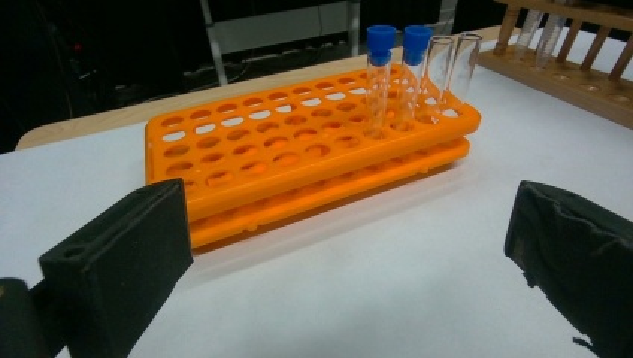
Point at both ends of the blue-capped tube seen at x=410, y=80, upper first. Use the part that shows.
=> x=418, y=26 and x=403, y=129
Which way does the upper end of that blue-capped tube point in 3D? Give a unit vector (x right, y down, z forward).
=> (-0.07, -0.71, -0.70)
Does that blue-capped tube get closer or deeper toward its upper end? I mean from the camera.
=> Closer
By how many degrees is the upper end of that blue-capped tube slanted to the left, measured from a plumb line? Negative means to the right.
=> 0
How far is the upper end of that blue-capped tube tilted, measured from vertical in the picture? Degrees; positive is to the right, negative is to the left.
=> 8
